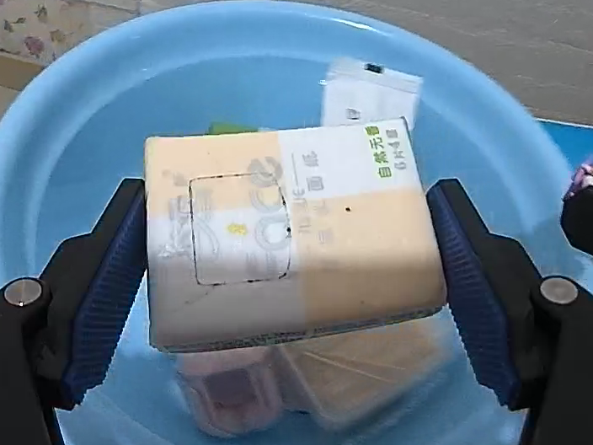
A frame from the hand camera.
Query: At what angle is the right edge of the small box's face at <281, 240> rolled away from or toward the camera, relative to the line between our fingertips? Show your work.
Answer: Normal (right, down, forward): [0.08, -0.30, -0.95]
Line between the fingertips: [1.00, 0.00, 0.02]
Result: 3 deg away.
